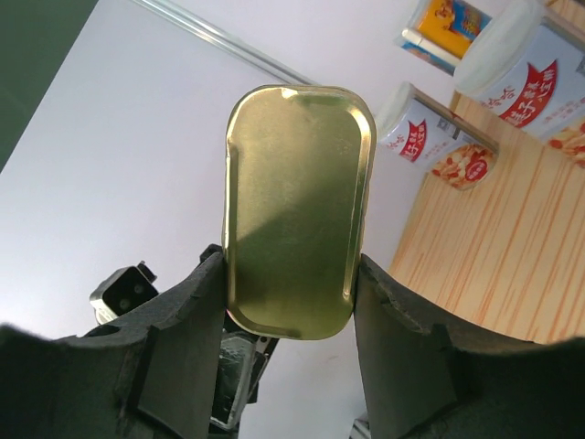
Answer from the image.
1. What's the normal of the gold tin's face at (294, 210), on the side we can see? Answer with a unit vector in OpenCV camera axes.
[-0.08, 0.29, -0.95]
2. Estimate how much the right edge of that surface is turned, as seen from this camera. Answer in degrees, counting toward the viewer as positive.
4
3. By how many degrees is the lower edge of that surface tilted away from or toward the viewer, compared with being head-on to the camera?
15° away
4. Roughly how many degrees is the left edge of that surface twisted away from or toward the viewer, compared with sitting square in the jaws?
5° away
